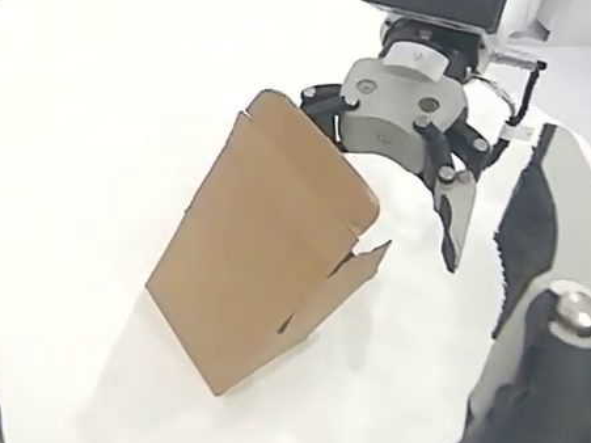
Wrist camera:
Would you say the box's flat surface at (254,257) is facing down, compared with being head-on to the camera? Yes
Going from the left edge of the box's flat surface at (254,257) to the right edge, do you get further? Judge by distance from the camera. No
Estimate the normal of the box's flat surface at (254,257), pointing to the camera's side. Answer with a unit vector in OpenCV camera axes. (-0.61, 0.32, -0.73)
